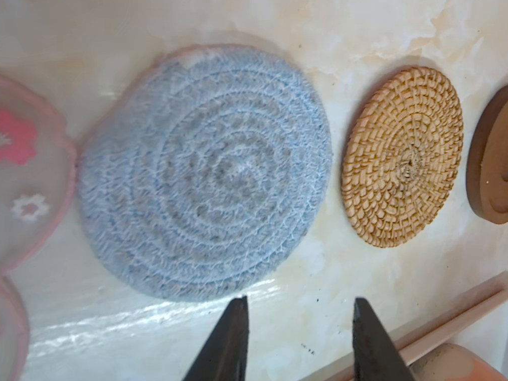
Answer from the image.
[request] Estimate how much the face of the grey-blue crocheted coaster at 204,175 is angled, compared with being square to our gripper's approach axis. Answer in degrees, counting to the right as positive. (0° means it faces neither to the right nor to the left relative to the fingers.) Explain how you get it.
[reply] Normal (right, down, forward): [0.42, 0.32, -0.85]
Fingers: [0.11, -0.61, 0.79]
Result: 34
